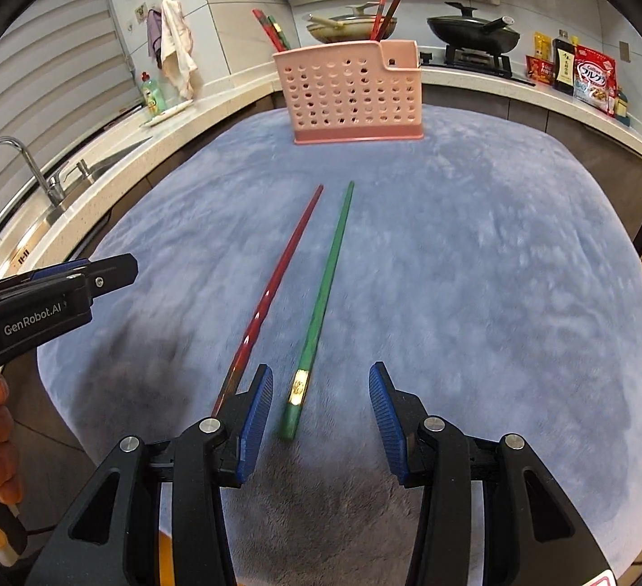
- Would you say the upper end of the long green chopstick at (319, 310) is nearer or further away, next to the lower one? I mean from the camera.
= Further away
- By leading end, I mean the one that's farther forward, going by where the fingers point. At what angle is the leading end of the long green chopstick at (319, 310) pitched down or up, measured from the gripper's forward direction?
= 41 deg up
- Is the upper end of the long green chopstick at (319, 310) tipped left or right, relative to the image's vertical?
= Right
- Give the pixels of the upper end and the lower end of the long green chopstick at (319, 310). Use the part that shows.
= (352, 181) and (285, 440)
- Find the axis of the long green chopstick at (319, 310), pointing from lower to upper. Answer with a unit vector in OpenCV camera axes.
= x=0.21, y=-0.78, z=0.58
